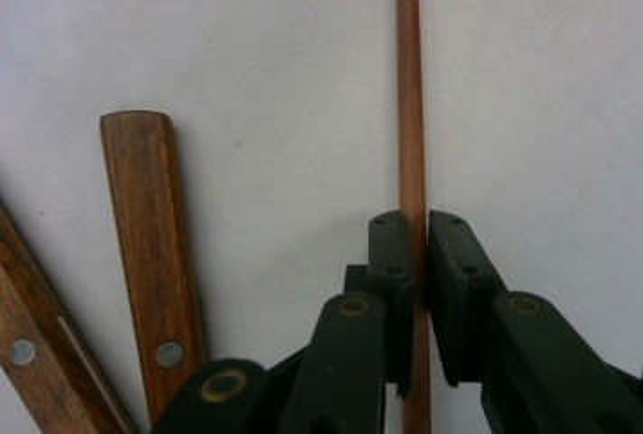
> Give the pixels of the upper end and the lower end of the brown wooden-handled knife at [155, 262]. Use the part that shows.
[130, 112] and [183, 412]
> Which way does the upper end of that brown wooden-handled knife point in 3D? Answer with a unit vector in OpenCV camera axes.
x=-0.19, y=-0.98, z=0.08
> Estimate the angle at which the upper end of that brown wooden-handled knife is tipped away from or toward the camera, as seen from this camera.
3 degrees away
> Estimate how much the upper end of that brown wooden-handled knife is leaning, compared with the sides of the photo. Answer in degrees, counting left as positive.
10
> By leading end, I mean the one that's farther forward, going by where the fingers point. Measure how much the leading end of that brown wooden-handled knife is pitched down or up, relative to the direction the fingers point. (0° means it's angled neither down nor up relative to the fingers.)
69 degrees up
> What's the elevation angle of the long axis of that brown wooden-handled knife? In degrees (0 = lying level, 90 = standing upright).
0 degrees
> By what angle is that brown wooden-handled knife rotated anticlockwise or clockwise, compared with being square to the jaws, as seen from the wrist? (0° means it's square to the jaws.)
13 degrees anticlockwise
